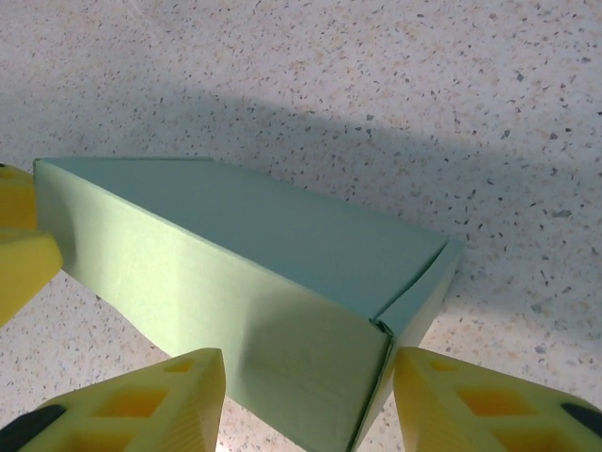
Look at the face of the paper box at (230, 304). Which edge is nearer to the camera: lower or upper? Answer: the upper edge
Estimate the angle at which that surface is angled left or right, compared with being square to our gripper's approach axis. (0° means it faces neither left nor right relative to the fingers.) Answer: left by 31°
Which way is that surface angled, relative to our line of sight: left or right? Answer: left
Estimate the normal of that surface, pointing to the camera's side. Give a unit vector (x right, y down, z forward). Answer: x=-0.51, y=0.12, z=-0.85
